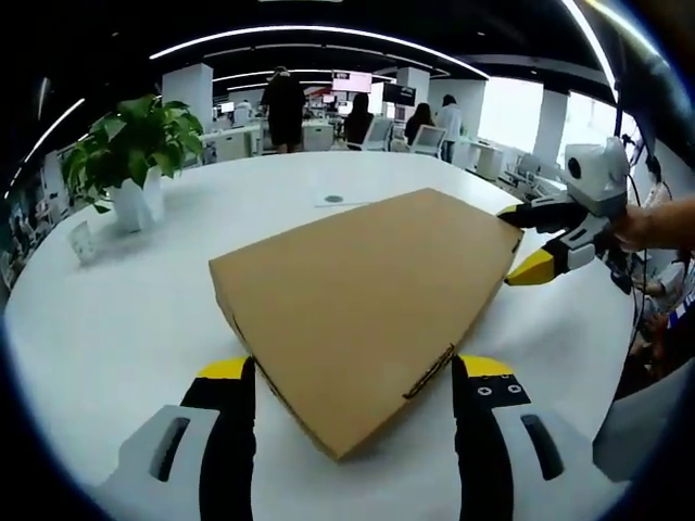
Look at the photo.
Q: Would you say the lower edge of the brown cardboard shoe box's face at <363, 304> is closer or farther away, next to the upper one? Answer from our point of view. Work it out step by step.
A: Normal (right, down, forward): [0.05, -0.78, -0.62]
Result: Closer.
